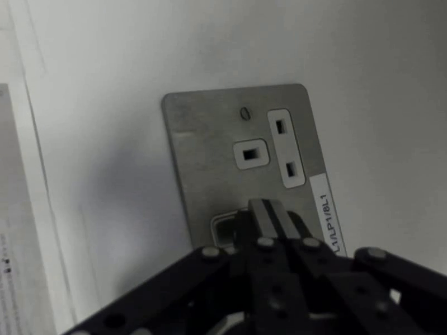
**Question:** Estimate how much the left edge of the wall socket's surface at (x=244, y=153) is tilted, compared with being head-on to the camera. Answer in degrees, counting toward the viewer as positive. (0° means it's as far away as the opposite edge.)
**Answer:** 35

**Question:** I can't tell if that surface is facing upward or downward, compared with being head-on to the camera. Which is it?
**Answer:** upward

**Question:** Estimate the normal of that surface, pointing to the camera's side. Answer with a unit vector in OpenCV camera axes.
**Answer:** x=0.51, y=-0.18, z=-0.84

